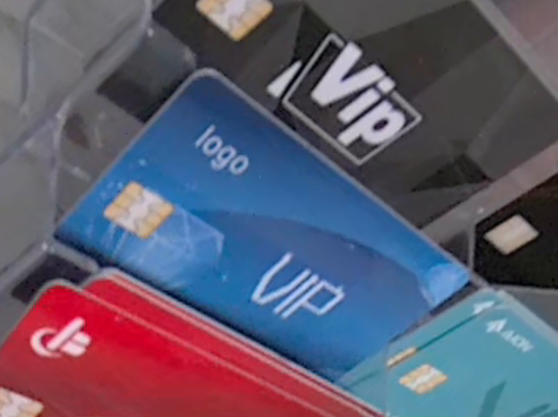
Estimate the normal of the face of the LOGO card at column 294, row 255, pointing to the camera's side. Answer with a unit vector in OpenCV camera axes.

(0.31, 0.60, -0.74)

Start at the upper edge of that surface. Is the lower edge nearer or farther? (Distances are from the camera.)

farther

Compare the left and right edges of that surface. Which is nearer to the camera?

left

